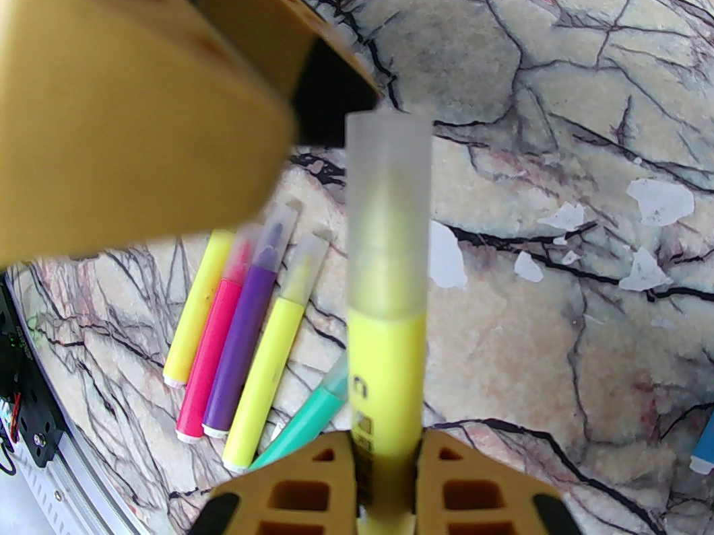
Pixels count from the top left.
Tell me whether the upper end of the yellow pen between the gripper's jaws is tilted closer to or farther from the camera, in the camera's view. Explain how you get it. Ends: upper [392, 111]; lower [382, 534]
Axis, lower to upper (right, down, forward): (0.01, -0.97, -0.24)
Result: closer to the camera
